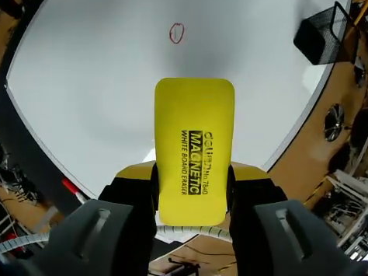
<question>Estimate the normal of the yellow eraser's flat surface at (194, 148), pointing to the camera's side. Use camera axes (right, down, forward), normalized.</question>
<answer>[-0.01, 0.23, -0.97]</answer>
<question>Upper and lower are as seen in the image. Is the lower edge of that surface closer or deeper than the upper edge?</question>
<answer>deeper</answer>
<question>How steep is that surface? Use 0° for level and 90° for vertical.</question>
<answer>5 degrees</answer>
